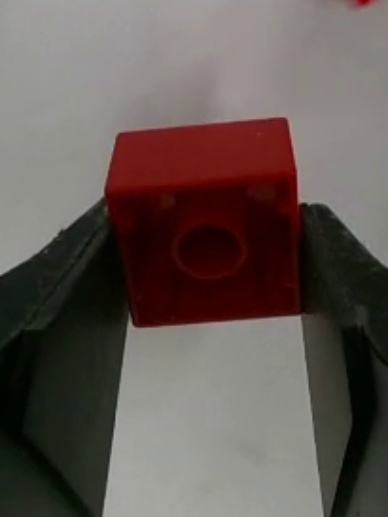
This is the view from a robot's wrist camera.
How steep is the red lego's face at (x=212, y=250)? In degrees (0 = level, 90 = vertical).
3°
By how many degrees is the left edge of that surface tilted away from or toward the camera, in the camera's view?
1° away from the camera
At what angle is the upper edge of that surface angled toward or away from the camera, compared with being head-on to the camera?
36° toward the camera
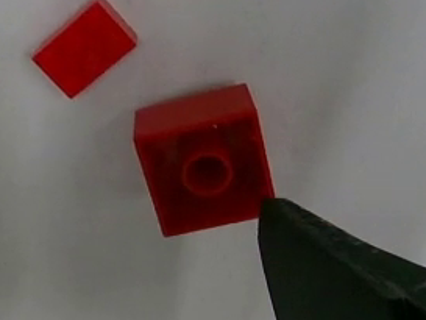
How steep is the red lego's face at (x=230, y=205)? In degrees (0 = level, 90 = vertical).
4°
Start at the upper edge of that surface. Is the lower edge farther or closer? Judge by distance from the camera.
Farther
